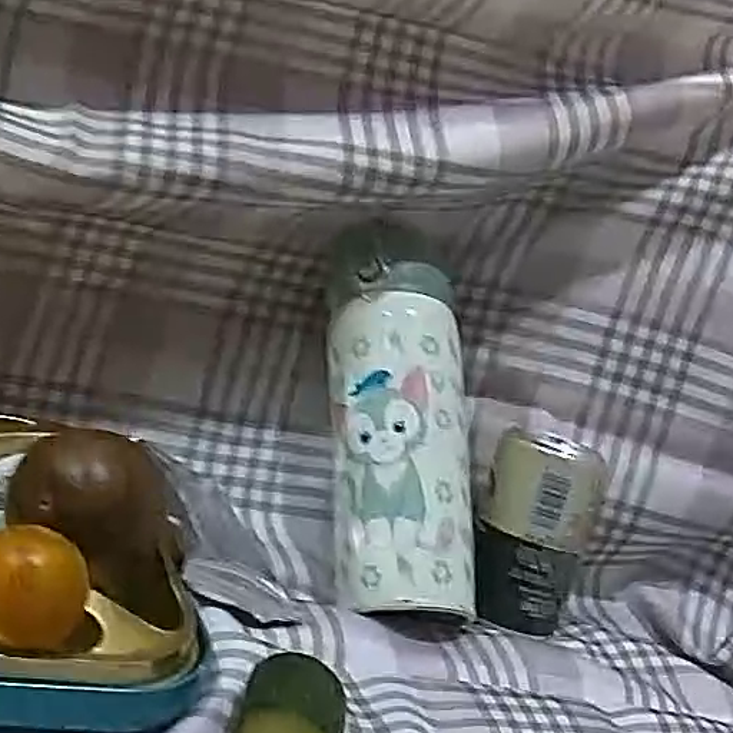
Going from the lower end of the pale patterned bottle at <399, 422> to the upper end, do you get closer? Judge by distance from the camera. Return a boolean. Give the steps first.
Ends: upper <379, 223>; lower <410, 622>
Axis, lower to upper (right, down, forward): [-0.06, -0.91, 0.40]
Result: False

